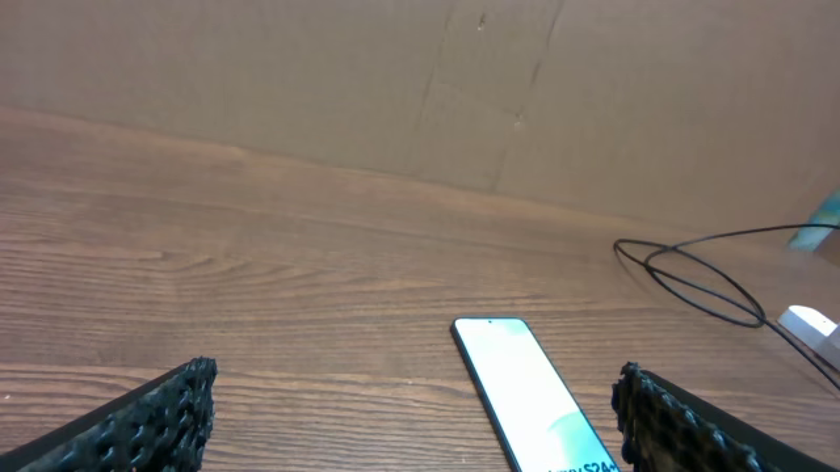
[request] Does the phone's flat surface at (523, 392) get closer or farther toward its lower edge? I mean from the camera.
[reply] closer
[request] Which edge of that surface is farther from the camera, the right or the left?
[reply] the right edge
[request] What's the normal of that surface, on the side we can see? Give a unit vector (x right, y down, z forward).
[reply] [0.24, -0.83, -0.50]
